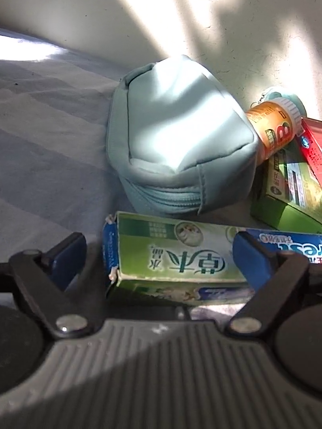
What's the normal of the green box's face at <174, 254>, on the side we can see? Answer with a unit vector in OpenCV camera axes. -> x=0.36, y=-0.62, z=-0.69
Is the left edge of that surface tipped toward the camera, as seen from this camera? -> Yep
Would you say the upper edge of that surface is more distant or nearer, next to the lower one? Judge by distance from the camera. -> More distant
